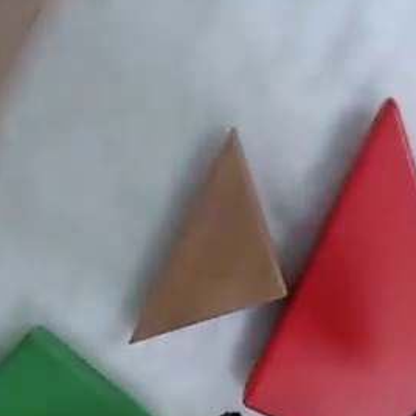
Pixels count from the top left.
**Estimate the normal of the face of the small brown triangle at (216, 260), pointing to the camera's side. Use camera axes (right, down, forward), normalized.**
[-0.15, 0.03, -0.99]

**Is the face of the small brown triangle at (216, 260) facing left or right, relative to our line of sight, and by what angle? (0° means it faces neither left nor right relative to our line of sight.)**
left by 8°

